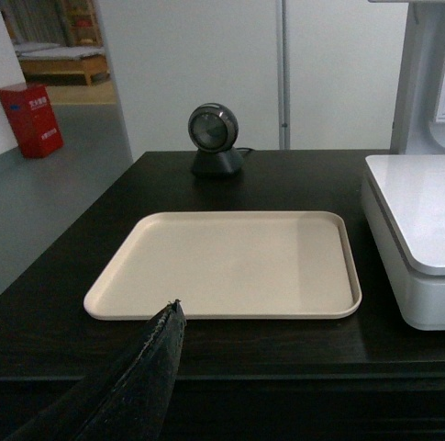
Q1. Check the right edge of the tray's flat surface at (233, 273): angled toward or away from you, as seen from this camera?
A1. toward

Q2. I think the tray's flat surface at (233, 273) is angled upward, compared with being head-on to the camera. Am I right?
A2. yes

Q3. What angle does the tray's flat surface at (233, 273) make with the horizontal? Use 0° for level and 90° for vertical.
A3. 0 degrees

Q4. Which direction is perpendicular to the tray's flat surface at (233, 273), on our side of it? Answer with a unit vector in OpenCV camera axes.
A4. [-0.12, -0.86, -0.49]

